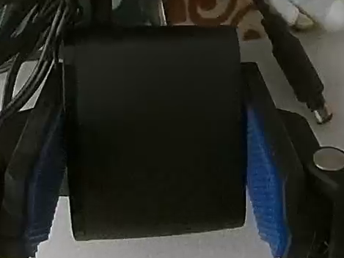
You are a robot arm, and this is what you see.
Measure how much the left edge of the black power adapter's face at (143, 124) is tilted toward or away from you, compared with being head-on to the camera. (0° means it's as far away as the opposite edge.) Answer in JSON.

{"direction": "toward", "degrees": 1}

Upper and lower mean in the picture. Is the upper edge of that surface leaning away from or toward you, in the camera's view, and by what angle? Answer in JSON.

{"direction": "toward", "degrees": 6}

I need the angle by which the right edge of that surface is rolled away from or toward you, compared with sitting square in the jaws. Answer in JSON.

{"direction": "away", "degrees": 2}

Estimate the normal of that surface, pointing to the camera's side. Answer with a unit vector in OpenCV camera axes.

x=0.08, y=0.11, z=-0.99

